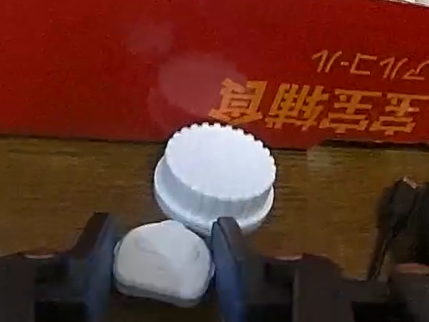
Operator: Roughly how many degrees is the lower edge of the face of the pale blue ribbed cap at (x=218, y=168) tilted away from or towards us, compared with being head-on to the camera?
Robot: Towards us by 46°
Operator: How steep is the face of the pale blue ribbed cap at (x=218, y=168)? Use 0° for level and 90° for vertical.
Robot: 1°
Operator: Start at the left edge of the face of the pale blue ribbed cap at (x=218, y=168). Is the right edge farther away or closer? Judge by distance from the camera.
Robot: Farther away
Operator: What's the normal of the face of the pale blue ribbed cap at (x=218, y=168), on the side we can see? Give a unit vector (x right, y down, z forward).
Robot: (0.18, -0.72, -0.67)
